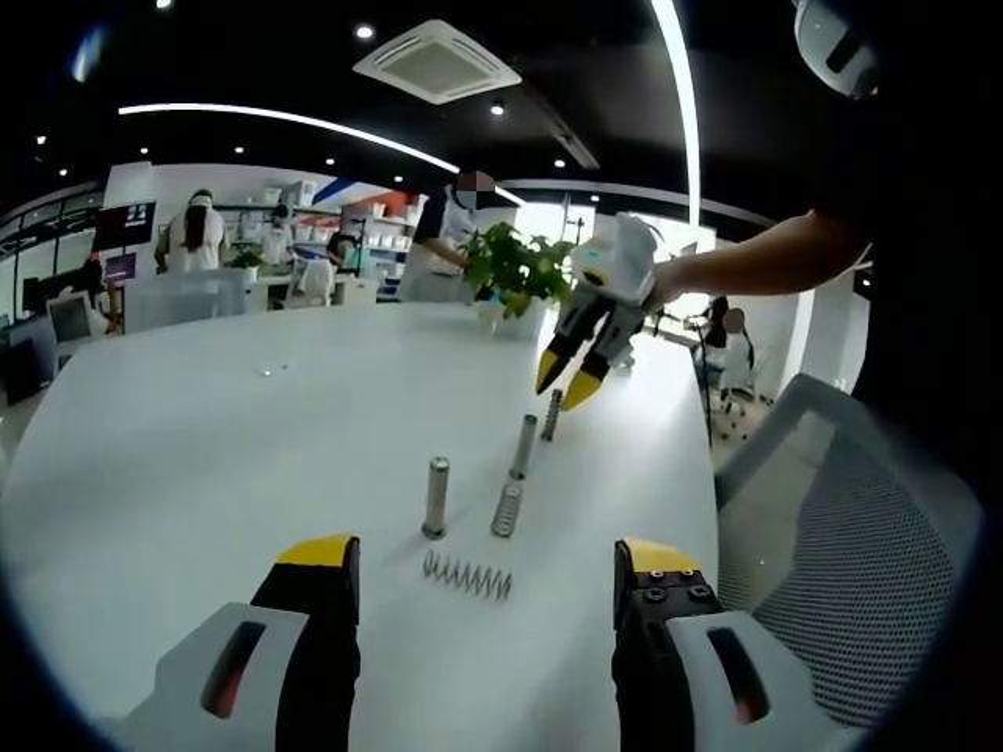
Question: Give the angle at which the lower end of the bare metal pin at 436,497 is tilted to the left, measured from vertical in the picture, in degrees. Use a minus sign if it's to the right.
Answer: 5

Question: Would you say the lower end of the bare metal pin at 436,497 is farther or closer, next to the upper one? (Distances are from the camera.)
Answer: farther

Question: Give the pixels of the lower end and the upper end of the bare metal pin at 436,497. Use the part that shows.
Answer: 433,538 and 440,456

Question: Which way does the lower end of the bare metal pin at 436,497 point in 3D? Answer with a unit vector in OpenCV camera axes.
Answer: [-0.17, 0.93, 0.32]

